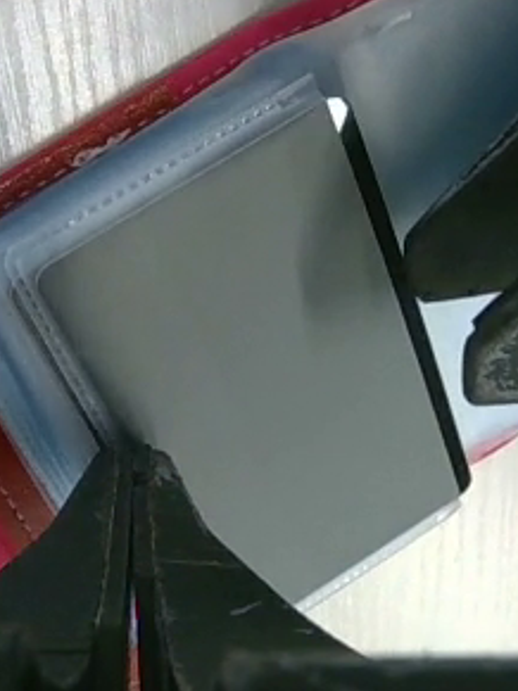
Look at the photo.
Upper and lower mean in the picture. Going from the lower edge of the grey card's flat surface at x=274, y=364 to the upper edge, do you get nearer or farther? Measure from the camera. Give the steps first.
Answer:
Normal (right, down, forward): [0.48, 0.32, -0.82]
Result: Nearer
